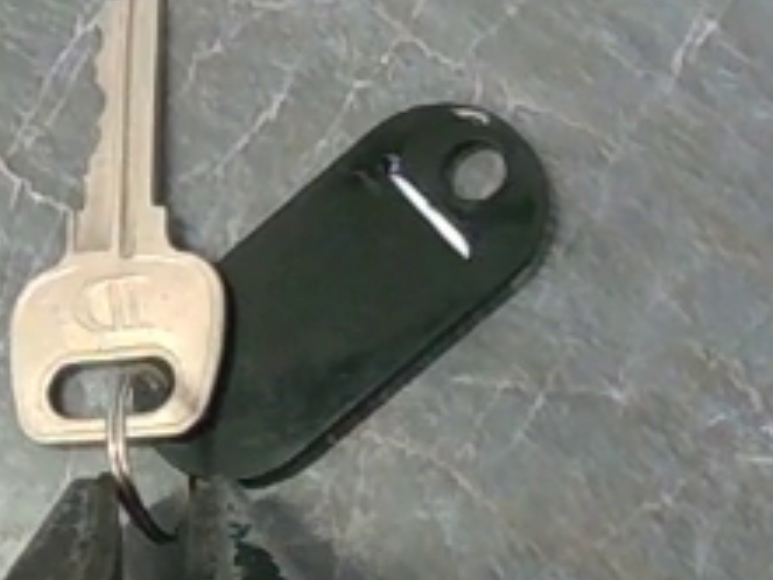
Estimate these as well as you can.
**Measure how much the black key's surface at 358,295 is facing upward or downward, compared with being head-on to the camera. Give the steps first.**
Normal (right, down, forward): (-0.14, -0.26, -0.95)
Result: 15° up

